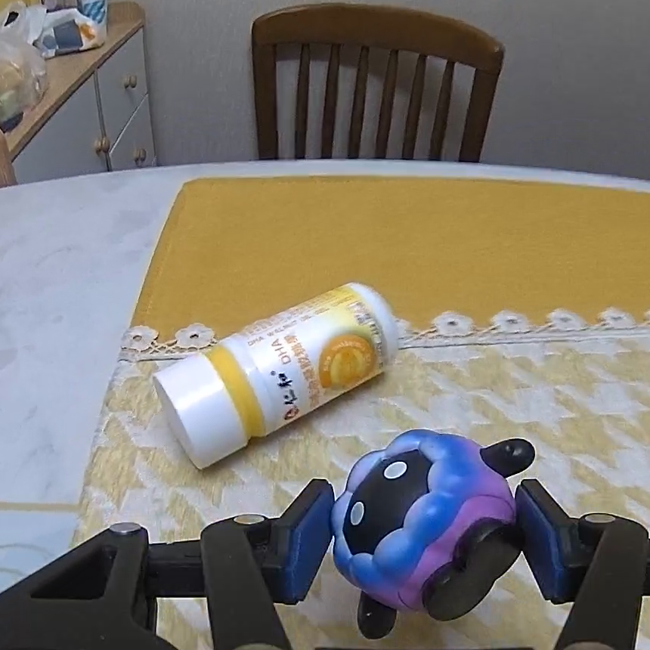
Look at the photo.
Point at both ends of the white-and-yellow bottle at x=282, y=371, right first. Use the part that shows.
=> x=392, y=313 and x=173, y=430
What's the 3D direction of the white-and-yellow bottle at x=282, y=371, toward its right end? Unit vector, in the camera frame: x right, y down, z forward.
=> (0.82, -0.41, 0.40)
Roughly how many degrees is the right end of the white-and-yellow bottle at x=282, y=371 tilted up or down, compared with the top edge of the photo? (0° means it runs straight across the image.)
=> up by 28 degrees
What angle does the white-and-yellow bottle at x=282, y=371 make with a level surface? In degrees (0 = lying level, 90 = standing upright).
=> 1 degree
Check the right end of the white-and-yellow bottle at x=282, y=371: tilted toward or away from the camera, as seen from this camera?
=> away
